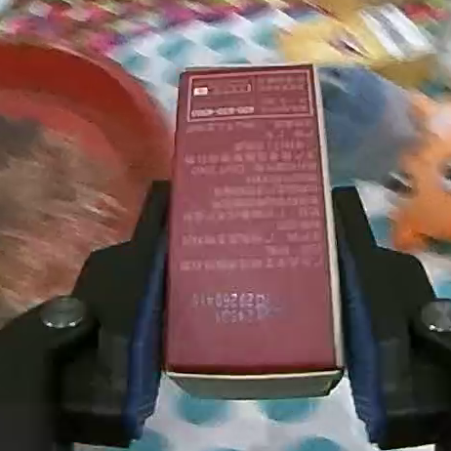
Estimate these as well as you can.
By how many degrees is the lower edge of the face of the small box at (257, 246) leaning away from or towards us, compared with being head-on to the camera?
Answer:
23° towards us
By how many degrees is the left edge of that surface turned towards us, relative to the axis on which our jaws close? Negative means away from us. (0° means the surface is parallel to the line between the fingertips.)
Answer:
-4
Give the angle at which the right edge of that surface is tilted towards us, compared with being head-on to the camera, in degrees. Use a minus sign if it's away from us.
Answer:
3
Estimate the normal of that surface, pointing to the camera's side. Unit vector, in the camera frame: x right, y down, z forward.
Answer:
(-0.09, -0.42, -0.90)
